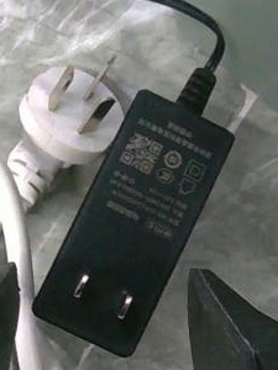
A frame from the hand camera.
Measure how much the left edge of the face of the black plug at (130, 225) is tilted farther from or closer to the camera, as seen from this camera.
Closer by 5 degrees.

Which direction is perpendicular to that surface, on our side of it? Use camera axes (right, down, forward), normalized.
(0.10, -0.12, -0.99)

